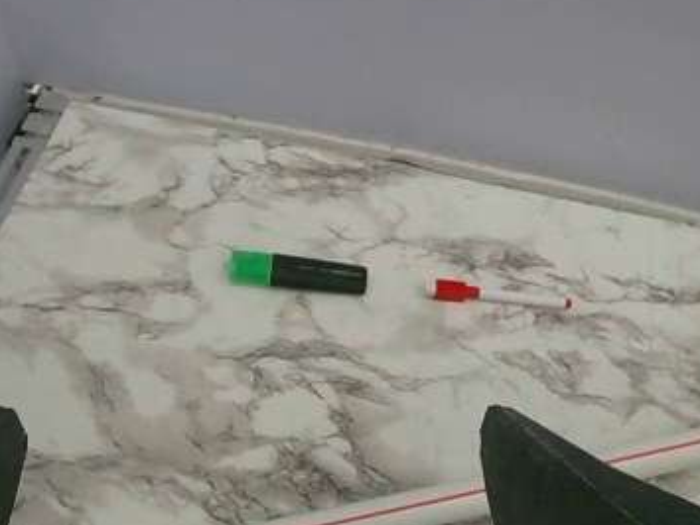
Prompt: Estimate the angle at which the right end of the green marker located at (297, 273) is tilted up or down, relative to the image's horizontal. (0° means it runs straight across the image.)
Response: down by 7°

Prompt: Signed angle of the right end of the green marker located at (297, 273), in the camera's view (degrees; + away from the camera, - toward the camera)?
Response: 2

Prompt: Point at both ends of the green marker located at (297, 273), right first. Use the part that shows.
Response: (366, 281) and (229, 265)

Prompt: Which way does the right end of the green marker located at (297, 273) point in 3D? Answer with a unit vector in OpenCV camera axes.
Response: (0.99, 0.12, 0.10)

